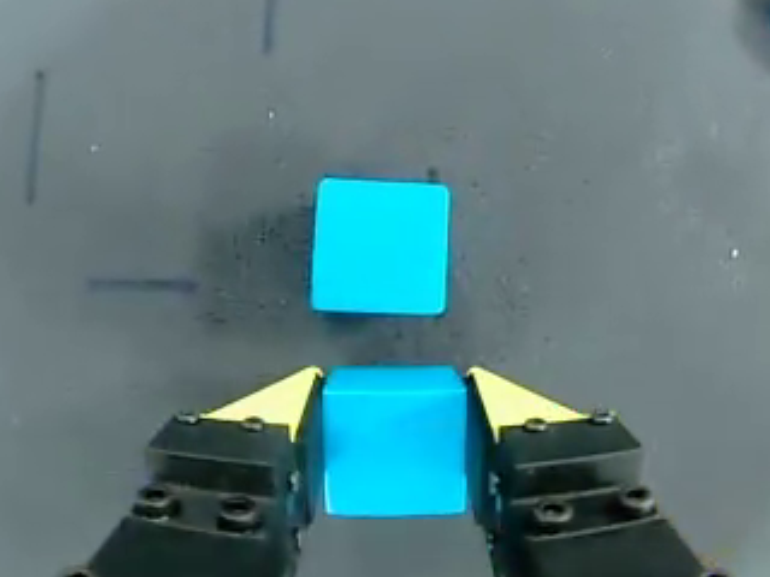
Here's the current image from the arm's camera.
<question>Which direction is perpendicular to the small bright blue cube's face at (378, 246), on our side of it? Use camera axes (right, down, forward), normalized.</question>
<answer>(0.06, 0.03, -1.00)</answer>
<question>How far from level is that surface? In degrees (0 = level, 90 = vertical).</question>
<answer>0 deg.</answer>
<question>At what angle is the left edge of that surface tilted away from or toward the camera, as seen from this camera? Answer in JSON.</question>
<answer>{"direction": "toward", "degrees": 3}</answer>
